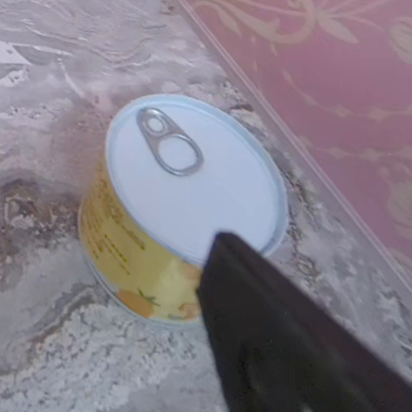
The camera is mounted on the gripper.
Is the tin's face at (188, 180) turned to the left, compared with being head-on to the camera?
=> no
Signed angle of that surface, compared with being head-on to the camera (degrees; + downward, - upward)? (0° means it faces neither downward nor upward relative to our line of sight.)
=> -32
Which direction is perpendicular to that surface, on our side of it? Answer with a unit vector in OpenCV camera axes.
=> [0.34, -0.47, -0.81]
